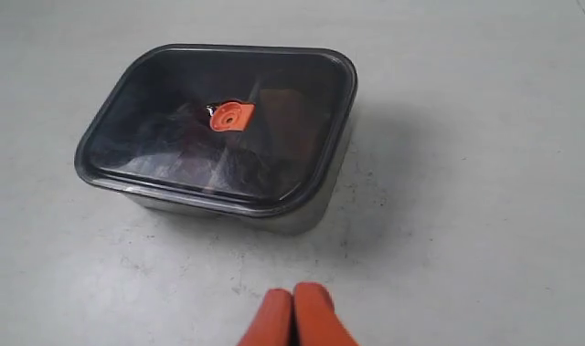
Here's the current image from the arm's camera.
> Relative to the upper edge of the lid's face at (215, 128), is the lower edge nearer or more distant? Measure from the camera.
nearer
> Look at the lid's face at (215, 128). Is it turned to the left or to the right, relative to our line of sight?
left
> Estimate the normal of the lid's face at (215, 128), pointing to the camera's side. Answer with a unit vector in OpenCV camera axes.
(-0.25, -0.56, -0.79)
